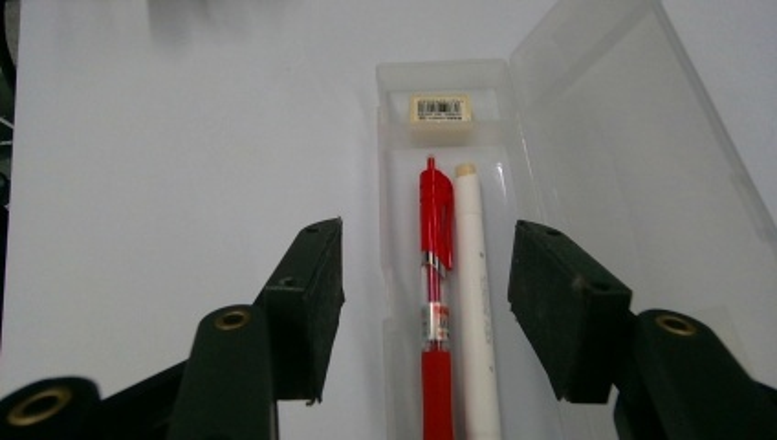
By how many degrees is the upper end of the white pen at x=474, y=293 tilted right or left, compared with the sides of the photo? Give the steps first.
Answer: Ends: upper x=463, y=163; lower x=484, y=439
Result: left by 4°
